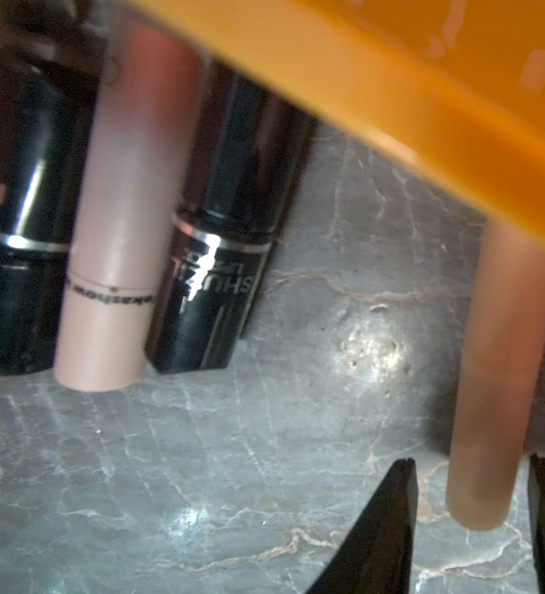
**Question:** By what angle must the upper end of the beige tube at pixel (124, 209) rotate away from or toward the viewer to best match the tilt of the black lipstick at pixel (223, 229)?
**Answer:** 0 degrees

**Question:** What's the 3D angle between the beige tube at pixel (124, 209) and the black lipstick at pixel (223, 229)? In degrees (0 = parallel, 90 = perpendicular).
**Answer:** 2 degrees

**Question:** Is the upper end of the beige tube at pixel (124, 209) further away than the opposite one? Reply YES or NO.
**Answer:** NO

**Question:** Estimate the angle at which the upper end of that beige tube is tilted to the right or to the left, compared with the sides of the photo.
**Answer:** 10 degrees to the right

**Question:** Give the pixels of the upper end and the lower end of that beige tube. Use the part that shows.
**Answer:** (158, 25) and (92, 391)

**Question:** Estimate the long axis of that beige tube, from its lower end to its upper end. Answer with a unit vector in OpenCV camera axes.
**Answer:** (0.24, -0.88, -0.42)

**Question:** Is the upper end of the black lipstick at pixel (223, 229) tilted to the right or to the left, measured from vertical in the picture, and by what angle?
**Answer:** 16 degrees to the right

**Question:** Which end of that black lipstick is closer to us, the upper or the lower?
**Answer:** the upper end

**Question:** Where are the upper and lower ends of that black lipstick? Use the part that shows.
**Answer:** (265, 87) and (181, 375)

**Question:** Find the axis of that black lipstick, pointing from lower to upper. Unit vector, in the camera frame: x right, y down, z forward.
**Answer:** (0.27, -0.87, -0.41)

